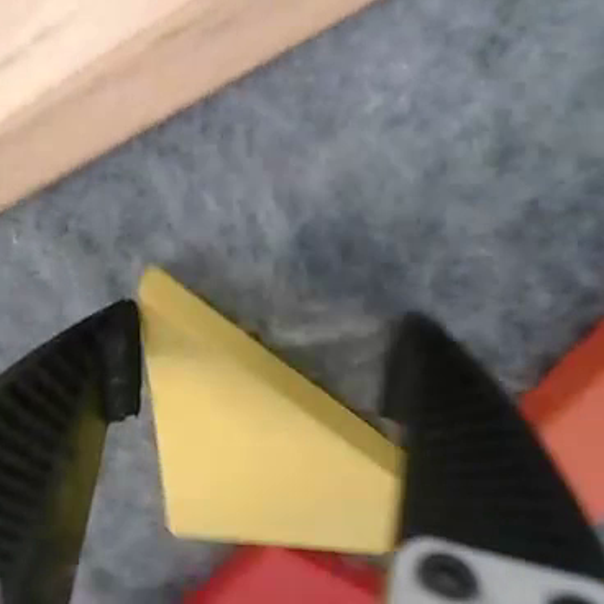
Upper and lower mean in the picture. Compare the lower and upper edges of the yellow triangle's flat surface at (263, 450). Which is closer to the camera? The upper edge.
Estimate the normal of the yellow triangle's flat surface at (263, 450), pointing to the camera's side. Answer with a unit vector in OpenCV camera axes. x=0.01, y=0.62, z=-0.79
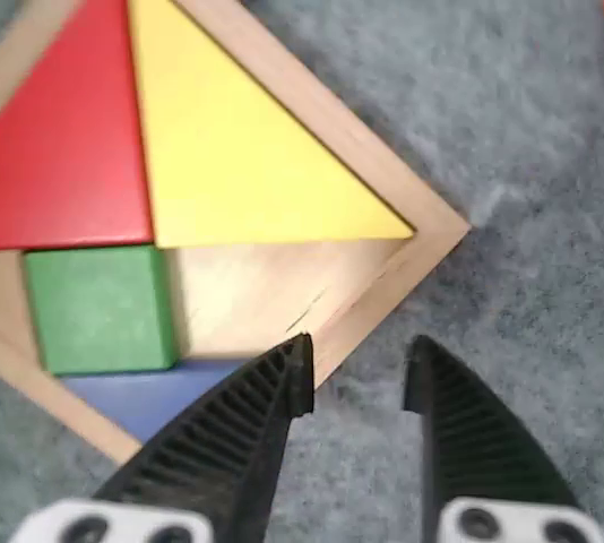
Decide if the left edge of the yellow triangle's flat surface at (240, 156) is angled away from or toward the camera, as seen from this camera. Away from the camera.
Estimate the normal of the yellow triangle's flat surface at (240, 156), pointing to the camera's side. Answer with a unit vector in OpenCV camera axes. x=-0.10, y=0.23, z=-0.97
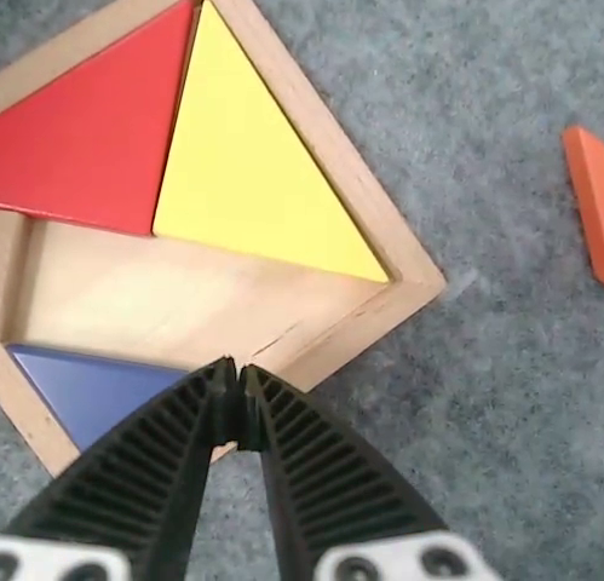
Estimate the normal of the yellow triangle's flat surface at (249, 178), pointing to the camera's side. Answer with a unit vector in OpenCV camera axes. x=0.21, y=-0.04, z=-0.98
